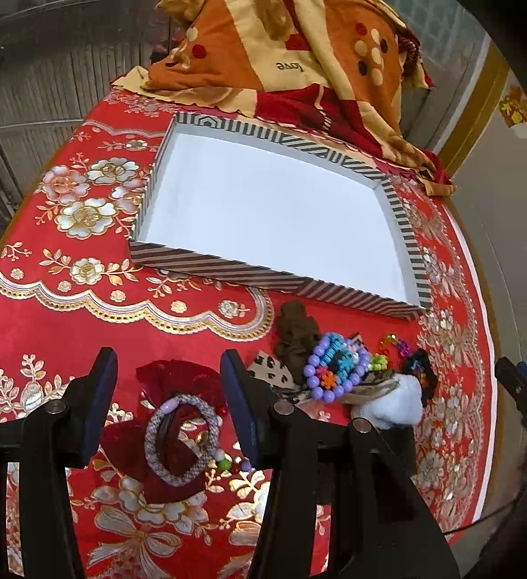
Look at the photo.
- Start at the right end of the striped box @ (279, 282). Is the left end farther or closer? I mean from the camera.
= closer
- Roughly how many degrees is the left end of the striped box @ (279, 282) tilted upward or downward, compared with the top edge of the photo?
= up by 13°
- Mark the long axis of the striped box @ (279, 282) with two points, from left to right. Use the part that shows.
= (130, 252) and (423, 318)
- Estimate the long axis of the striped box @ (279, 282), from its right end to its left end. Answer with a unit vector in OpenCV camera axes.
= (-0.94, -0.19, -0.29)
